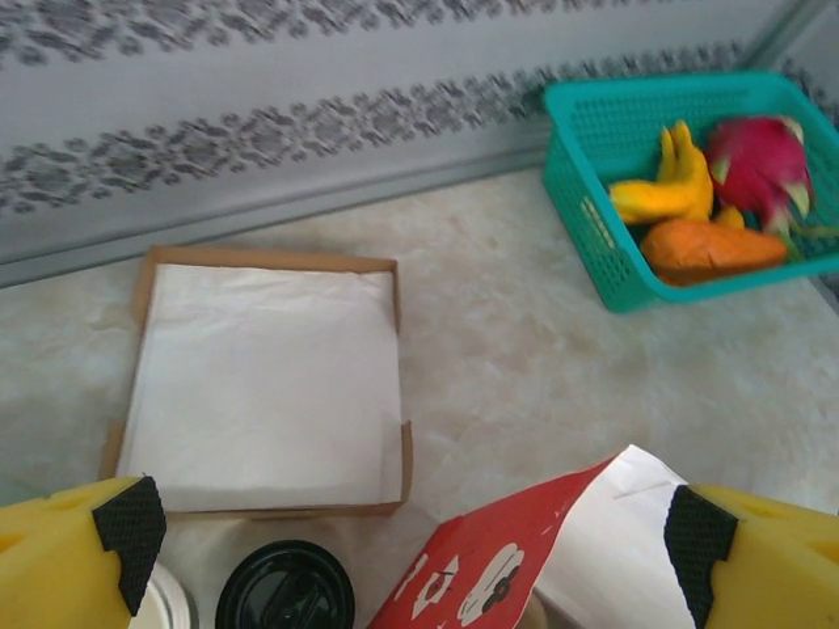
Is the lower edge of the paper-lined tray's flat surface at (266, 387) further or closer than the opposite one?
Closer.
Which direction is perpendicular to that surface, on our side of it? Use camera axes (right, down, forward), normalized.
[0.19, -0.45, -0.87]
